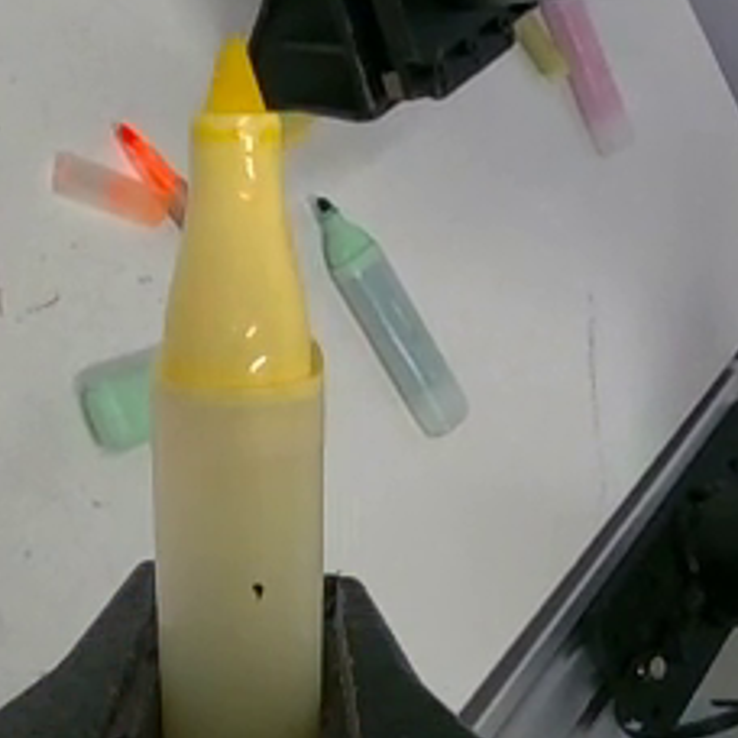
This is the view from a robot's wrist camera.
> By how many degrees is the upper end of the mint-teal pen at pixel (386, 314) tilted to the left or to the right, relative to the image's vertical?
left by 31 degrees
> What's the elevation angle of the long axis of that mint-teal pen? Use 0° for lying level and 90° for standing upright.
0 degrees
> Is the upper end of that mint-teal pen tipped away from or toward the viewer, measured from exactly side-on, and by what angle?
toward by 12 degrees
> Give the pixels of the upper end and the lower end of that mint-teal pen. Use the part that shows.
(318, 199) and (454, 428)
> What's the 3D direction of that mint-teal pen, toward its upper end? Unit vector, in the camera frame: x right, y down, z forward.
x=-0.50, y=-0.83, z=-0.23
